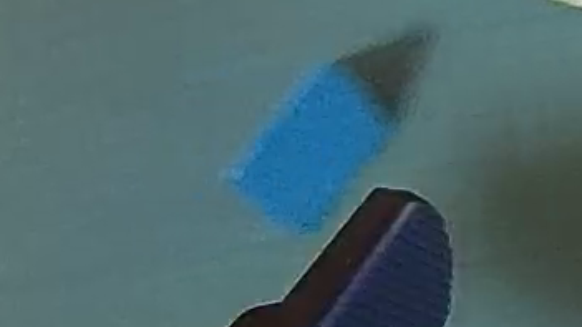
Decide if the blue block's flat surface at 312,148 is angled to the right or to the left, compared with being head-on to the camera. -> Right.
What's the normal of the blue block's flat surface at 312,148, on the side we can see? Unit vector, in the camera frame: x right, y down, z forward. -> x=0.53, y=0.46, z=-0.71
